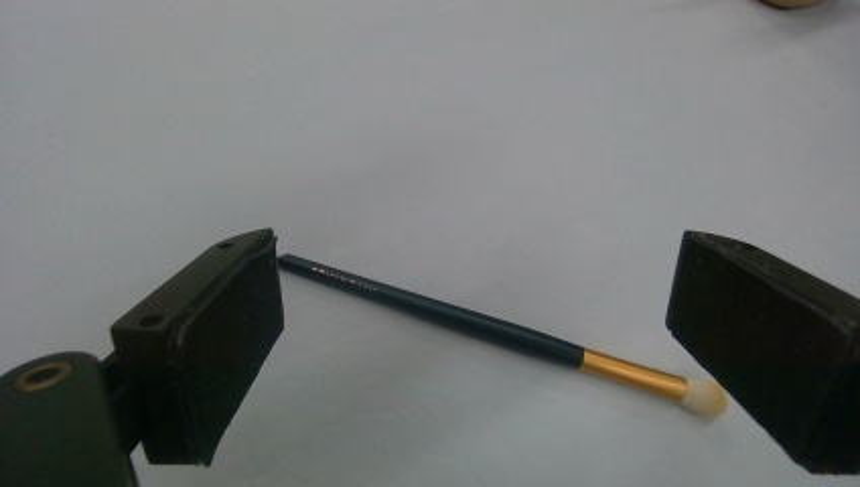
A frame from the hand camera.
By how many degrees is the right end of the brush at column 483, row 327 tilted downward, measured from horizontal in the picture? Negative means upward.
18

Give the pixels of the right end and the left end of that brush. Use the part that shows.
column 725, row 405 and column 278, row 259

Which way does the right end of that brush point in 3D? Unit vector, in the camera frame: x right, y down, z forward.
x=0.95, y=0.30, z=-0.10

